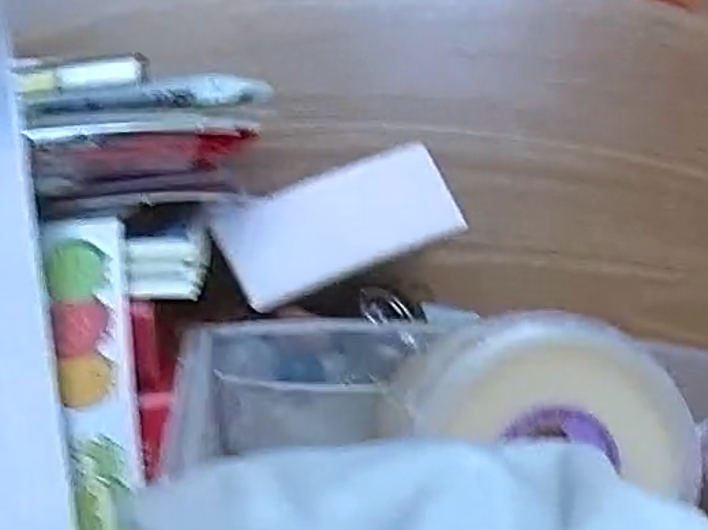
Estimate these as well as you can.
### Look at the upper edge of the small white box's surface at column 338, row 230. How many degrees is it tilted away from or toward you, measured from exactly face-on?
Away by 8°

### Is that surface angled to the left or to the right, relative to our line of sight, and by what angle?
Right by 6°

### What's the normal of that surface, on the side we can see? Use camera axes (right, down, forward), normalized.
x=0.12, y=-0.10, z=-0.99

